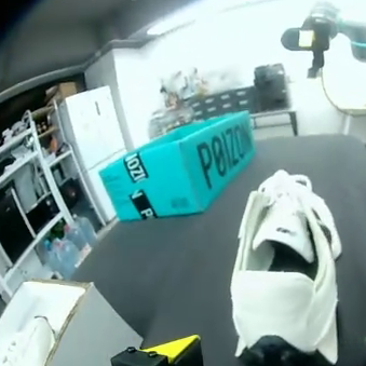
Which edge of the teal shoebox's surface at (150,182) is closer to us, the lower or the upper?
Upper.
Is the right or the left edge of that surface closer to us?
Right.
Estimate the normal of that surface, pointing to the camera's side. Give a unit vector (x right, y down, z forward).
[-0.49, 0.43, -0.75]
